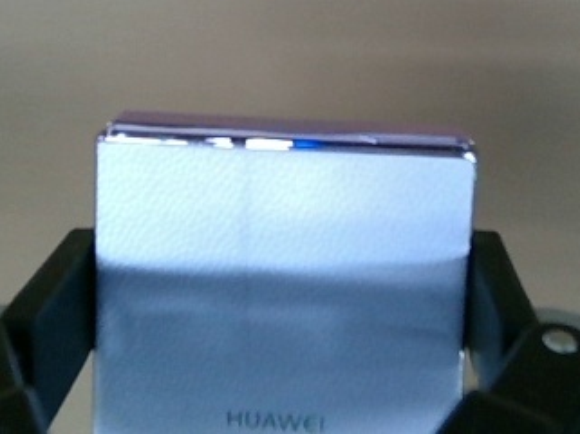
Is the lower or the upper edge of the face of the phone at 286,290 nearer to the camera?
upper
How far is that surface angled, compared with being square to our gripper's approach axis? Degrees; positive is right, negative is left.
0
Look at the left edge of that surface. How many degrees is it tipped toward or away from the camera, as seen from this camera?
away by 4 deg
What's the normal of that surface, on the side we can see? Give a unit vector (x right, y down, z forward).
(-0.05, 0.34, -0.94)
